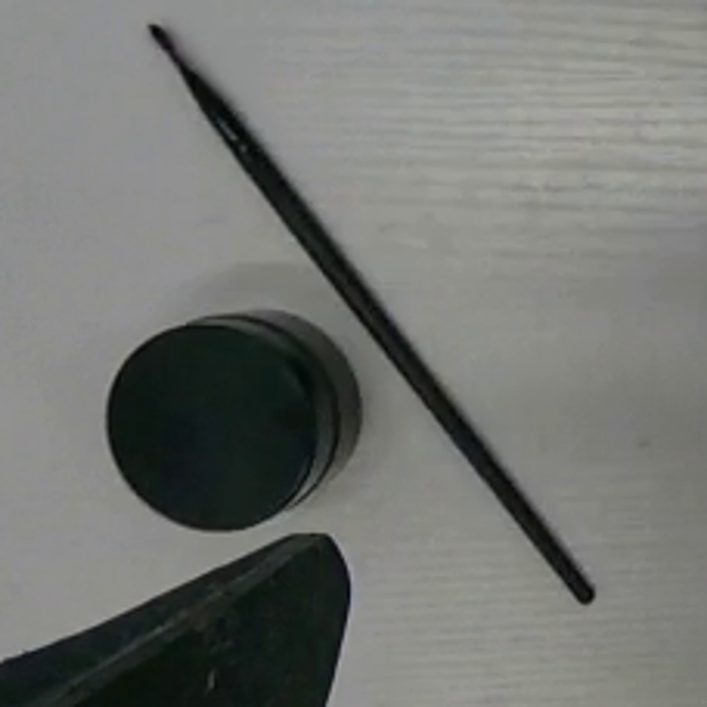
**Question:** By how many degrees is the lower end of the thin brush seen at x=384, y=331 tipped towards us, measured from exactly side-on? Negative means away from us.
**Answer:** 5

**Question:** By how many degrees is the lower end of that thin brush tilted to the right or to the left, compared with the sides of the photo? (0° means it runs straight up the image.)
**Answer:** right by 37°

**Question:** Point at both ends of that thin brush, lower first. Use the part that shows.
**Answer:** x=590, y=601 and x=153, y=26

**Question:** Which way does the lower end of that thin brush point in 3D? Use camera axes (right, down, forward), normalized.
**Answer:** [0.59, 0.80, -0.08]

